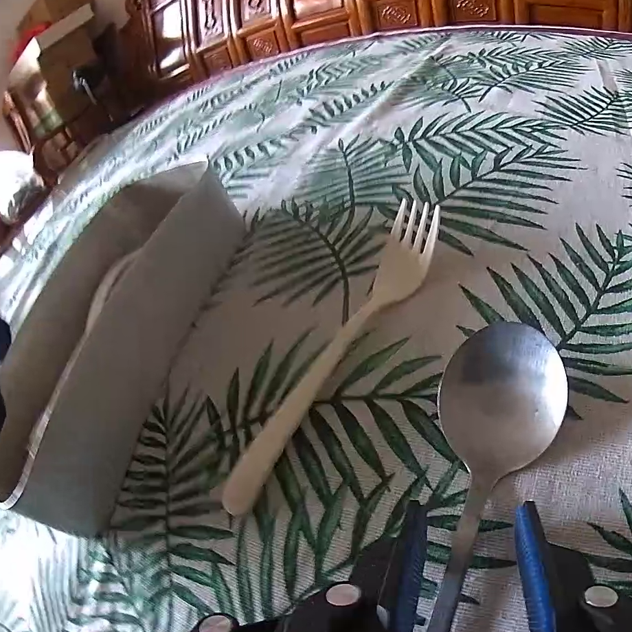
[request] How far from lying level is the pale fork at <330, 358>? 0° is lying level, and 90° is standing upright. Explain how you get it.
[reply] Ends: upper <448, 214>; lower <228, 512>
Axis, lower to upper (right, down, forward): x=0.59, y=-0.71, z=0.38
Up: x=-0.38, y=-0.61, z=-0.69
Result: 3 deg.
